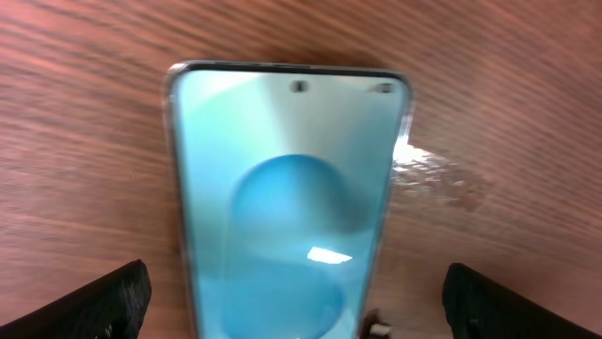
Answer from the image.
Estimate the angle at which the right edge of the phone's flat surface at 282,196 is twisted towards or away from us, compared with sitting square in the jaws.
Away from us by 11 degrees.
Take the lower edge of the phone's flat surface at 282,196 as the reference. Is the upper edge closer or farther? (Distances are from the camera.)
Closer.
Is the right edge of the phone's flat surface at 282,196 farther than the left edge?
Yes.
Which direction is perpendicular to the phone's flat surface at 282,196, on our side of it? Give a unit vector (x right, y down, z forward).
[0.18, 0.40, -0.90]
